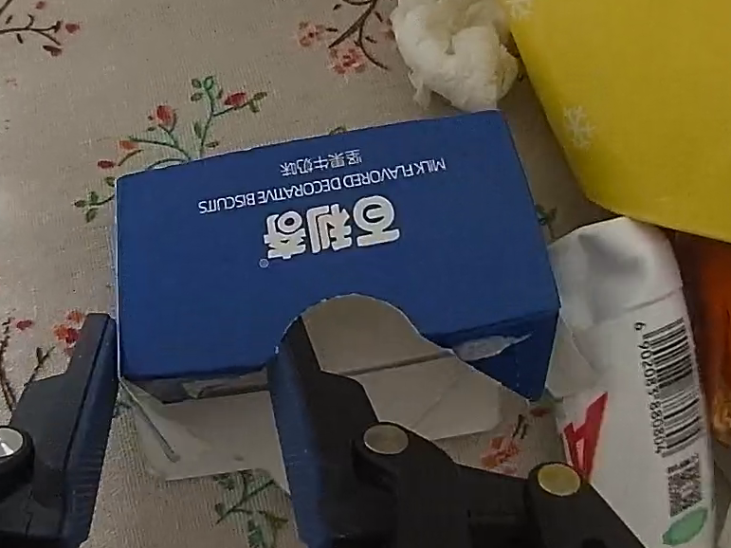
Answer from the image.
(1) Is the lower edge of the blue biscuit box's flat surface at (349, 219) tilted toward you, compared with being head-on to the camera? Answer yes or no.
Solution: yes
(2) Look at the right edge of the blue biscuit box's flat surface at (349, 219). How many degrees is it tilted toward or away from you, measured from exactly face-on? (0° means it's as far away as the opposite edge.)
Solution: away from me by 1°
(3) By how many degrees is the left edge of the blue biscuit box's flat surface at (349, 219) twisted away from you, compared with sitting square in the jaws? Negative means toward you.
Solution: 13
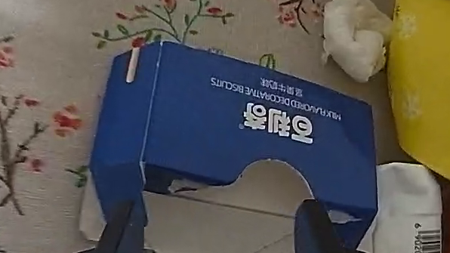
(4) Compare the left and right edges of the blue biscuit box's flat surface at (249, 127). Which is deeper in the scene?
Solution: the right edge
